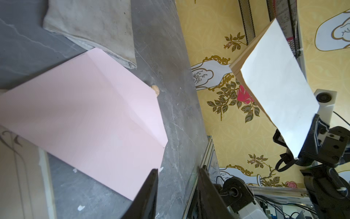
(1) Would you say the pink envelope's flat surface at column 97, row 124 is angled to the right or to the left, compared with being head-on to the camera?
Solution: to the right
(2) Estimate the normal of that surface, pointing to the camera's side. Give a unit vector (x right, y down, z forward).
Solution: [0.87, -0.18, -0.46]
